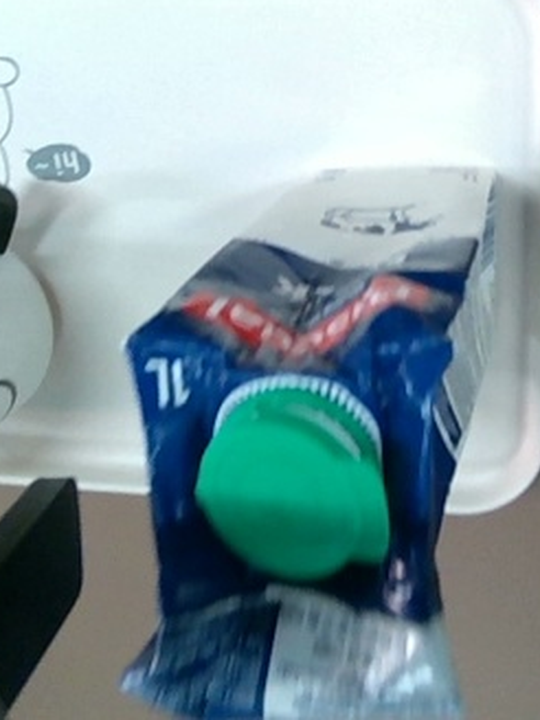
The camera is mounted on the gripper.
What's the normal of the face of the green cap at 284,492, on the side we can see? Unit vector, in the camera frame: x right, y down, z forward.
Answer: x=-0.33, y=0.38, z=-0.86
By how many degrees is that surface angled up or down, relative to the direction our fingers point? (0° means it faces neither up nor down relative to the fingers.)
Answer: 6 degrees down
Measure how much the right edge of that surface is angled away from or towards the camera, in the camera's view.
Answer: 21 degrees towards the camera
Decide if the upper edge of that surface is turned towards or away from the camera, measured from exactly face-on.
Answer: Towards the camera
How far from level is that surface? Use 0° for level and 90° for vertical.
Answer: 4 degrees
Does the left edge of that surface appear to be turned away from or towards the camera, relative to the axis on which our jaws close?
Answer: Away from the camera
